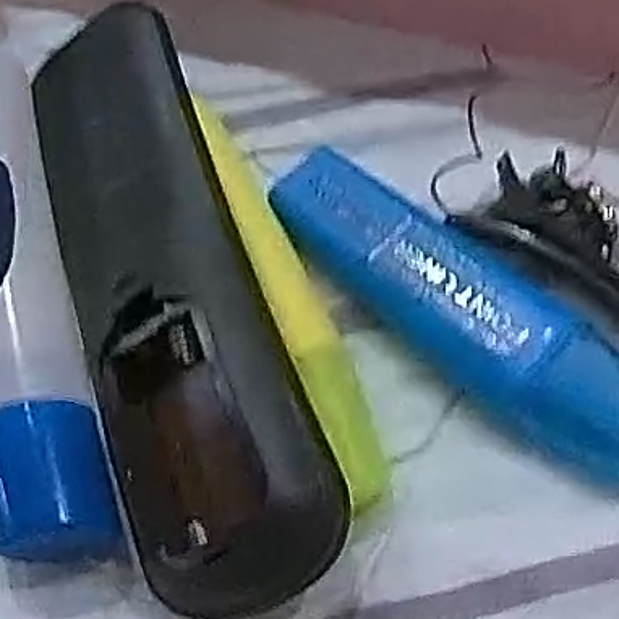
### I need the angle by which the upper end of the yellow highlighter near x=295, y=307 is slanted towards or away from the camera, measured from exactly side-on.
Away by 27°

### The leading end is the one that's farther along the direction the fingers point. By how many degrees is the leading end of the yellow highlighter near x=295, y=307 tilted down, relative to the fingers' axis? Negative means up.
-25

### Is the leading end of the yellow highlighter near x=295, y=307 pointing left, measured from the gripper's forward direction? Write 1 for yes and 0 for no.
1

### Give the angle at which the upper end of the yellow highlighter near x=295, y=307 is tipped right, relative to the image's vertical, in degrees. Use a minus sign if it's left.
-24

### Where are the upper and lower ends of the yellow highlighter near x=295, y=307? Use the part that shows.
x=205, y=98 and x=390, y=510

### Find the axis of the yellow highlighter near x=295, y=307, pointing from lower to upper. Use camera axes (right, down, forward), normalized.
[-0.37, -0.83, 0.42]

